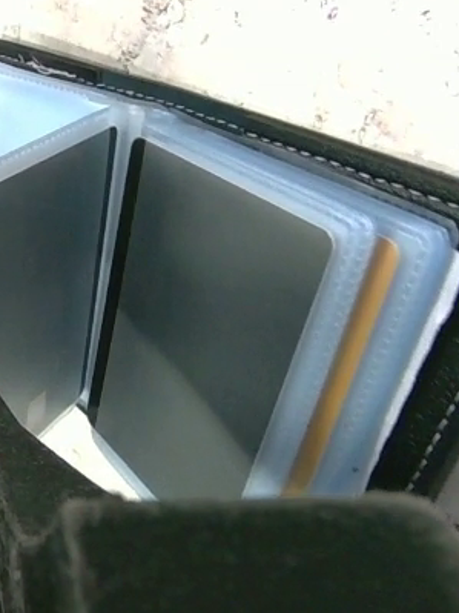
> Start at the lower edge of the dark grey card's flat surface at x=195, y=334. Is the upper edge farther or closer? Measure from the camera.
closer
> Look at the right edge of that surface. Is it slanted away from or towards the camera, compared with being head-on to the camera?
towards
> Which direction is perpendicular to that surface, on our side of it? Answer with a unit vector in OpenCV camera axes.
x=-0.66, y=0.26, z=-0.70
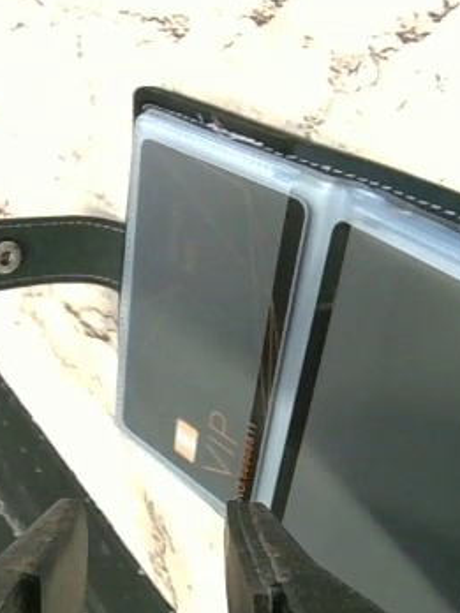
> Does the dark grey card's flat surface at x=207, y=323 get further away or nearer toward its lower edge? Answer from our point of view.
further away
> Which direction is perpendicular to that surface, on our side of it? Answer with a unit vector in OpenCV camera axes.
x=-0.69, y=0.21, z=-0.69
